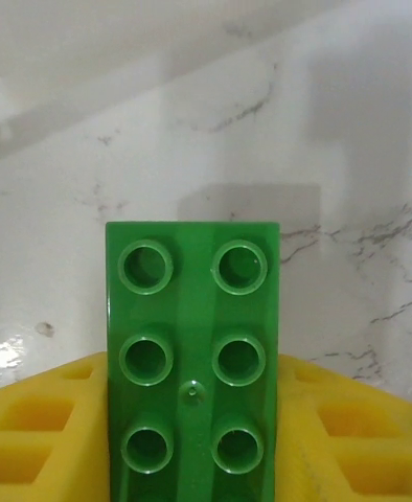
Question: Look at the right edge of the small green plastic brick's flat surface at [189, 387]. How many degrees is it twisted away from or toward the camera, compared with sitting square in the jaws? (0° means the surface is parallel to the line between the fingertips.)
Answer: 0 deg.

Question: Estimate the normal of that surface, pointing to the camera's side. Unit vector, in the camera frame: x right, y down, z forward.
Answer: (0.02, 0.06, -1.00)

